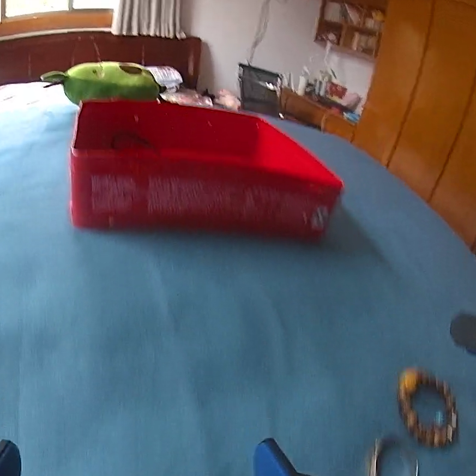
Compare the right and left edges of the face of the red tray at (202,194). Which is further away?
right
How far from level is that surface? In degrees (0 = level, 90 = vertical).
88 deg
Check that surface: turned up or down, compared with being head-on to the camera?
down
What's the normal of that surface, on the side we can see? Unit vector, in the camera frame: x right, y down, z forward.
[0.31, 0.55, -0.78]
